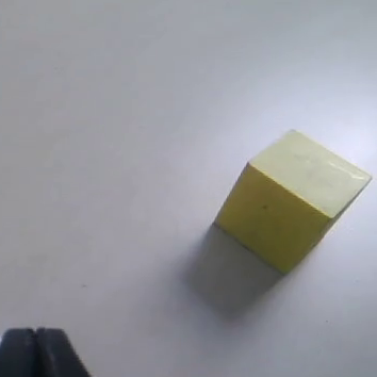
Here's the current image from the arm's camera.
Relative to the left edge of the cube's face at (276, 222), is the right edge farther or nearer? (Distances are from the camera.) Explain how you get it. Normal (right, down, forward): (-0.61, 0.47, -0.63)
Result: Nearer.
